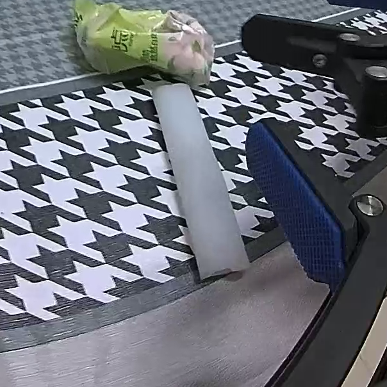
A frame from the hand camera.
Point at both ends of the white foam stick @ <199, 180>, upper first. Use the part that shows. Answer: <169, 83> and <225, 276>
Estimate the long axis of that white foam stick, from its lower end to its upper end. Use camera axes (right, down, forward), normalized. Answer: x=-0.25, y=-0.86, z=0.46
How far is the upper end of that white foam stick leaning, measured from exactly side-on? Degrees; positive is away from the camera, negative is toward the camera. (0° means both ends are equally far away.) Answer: 31
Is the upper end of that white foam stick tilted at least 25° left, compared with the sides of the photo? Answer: No.
